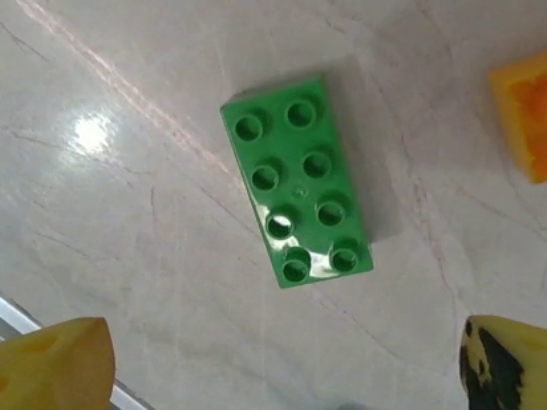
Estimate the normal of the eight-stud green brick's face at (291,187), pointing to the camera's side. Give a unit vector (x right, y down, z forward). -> x=-0.06, y=0.33, z=-0.94
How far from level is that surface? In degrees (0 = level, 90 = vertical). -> 6 deg
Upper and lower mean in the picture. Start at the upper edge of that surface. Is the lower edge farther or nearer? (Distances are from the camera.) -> Farther
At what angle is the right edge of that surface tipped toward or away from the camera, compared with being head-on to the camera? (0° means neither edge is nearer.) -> 1 deg toward the camera
